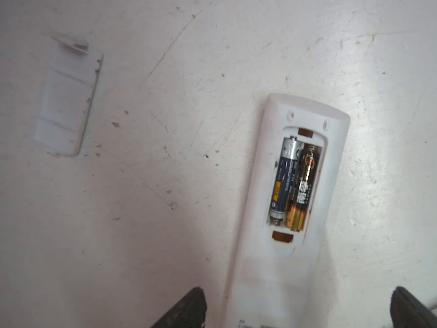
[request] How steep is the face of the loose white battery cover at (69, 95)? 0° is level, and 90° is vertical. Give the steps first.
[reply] Normal (right, down, forward): [-0.30, 0.04, -0.95]
Up: [-0.30, 0.06, -0.95]
Result: 1 degree
